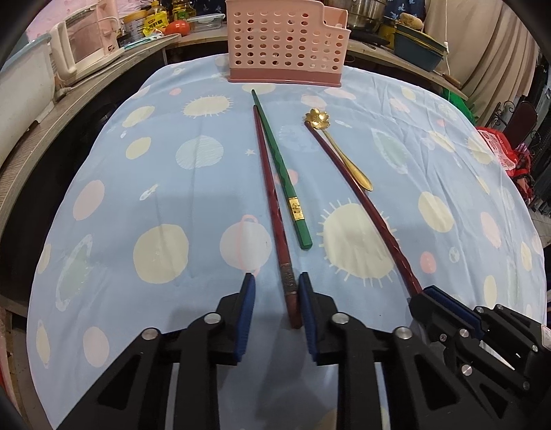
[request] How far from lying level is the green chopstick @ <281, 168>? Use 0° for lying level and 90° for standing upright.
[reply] 1 degree
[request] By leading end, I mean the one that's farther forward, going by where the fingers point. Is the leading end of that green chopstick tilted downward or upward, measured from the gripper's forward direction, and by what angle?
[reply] 44 degrees up
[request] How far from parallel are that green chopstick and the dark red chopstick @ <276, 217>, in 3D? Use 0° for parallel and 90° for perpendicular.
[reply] 3 degrees
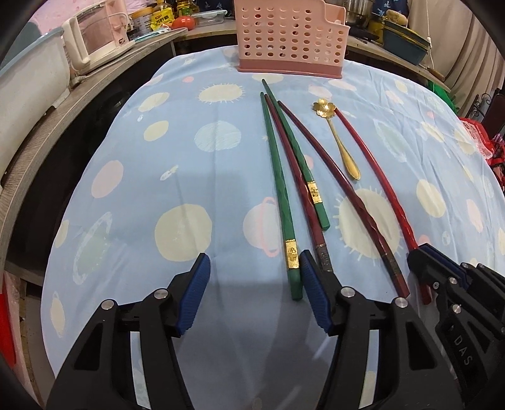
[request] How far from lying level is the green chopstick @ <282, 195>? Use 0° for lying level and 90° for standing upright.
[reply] 0 degrees
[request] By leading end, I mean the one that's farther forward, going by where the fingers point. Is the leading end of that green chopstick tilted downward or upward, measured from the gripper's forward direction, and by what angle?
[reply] 45 degrees up
